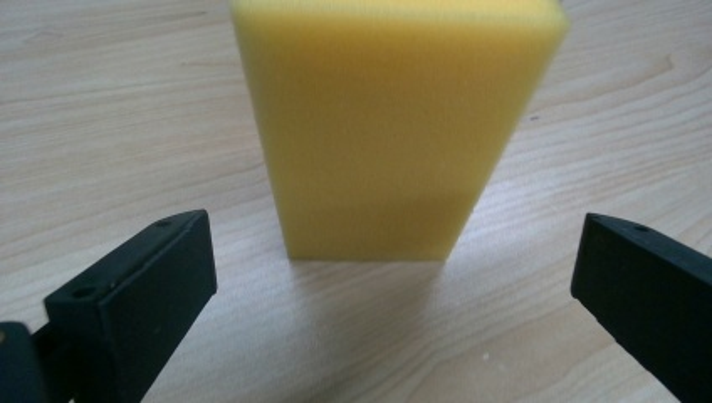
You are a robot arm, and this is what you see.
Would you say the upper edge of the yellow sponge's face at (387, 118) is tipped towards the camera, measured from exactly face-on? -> yep
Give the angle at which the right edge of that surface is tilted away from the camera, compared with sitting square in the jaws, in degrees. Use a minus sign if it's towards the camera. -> 0
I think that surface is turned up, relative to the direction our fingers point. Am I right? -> nope
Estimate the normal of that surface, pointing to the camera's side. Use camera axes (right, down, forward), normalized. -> [0.01, 0.82, -0.58]
